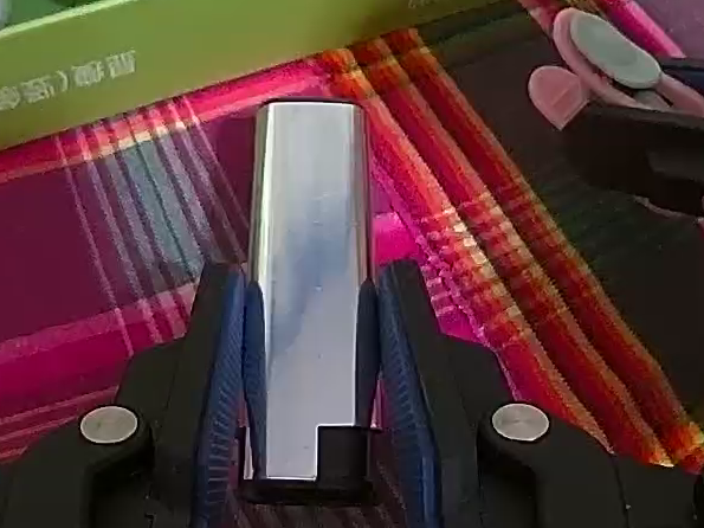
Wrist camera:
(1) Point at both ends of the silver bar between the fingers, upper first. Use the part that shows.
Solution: (316, 101) and (310, 498)
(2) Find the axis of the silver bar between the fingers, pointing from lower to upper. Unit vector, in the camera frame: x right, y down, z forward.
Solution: (-0.02, -0.90, 0.44)
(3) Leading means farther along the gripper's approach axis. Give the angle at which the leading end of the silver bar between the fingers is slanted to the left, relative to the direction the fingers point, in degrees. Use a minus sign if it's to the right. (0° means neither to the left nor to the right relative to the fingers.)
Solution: -2
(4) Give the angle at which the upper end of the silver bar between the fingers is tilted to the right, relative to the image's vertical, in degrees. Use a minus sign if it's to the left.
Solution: 1
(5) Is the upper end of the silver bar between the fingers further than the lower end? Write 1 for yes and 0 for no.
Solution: 1
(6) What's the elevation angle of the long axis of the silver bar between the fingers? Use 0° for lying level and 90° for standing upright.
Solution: 0°.
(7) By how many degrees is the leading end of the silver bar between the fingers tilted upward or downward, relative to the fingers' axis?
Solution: 35° up.
